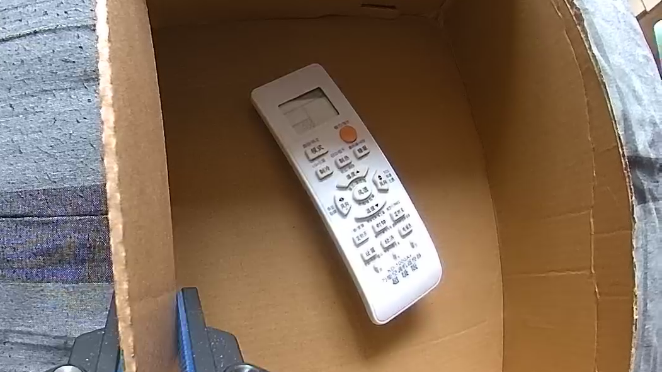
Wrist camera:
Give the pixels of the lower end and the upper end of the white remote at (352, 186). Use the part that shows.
(411, 308) and (280, 71)
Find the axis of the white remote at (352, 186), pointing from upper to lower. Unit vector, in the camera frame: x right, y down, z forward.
x=0.49, y=0.86, z=-0.14
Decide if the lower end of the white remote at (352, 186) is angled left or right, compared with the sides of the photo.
right
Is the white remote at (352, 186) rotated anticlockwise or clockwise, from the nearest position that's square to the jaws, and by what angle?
anticlockwise by 27°
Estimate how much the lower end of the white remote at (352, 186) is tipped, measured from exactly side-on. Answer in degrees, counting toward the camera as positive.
7
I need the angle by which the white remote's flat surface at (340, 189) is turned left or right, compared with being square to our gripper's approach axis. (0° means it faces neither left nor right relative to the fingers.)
left by 12°
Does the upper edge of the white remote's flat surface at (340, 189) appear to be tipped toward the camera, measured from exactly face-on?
nope
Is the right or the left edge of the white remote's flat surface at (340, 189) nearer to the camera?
the left edge
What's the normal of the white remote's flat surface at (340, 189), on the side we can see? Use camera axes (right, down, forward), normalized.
x=0.27, y=-0.30, z=-0.92
